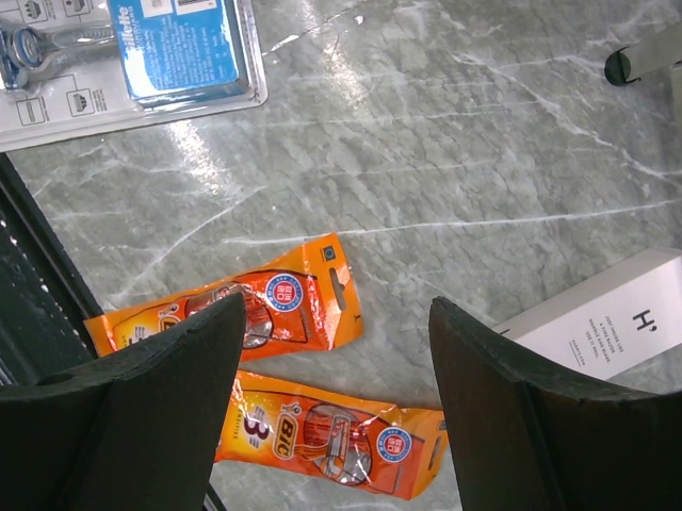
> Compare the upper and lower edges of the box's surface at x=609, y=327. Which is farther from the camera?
lower
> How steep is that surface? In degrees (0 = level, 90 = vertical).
1 degree
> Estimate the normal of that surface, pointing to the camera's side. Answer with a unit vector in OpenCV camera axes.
(0.00, 0.14, -0.99)
